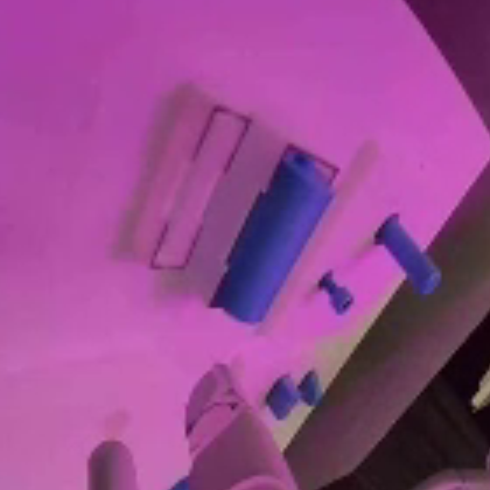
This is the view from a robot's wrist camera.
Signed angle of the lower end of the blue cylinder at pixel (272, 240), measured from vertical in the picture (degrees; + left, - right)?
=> 29
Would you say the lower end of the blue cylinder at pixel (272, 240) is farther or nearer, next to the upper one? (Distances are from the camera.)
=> Farther
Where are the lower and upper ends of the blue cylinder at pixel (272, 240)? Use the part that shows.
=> (231, 317) and (315, 163)
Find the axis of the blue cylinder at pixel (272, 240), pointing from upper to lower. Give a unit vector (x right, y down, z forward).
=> x=-0.47, y=0.77, z=0.43
